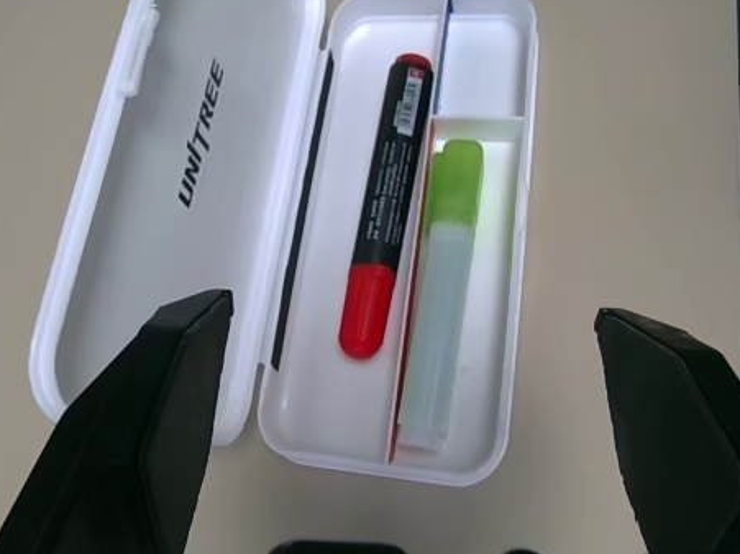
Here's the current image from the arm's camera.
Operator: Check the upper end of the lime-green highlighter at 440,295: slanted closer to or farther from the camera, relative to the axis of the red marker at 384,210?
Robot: Closer.
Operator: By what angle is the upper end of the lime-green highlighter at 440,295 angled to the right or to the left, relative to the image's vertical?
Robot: Right by 8 deg.
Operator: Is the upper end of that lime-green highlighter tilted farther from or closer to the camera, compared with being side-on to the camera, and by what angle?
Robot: Farther by 8 deg.
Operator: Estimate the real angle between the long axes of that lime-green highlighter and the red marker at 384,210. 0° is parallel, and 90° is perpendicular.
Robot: 9 deg.
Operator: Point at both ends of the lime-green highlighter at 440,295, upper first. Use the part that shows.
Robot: 461,139 and 419,448
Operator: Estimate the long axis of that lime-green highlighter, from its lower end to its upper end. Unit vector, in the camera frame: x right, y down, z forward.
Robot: [0.14, -0.98, 0.14]
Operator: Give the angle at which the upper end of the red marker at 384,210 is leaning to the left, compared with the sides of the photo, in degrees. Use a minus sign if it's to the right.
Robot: -11
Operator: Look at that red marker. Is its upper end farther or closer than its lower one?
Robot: Farther.
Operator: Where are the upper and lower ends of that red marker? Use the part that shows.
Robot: 415,54 and 355,358
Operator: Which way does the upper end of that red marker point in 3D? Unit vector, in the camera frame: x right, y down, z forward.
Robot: [0.19, -0.94, 0.29]
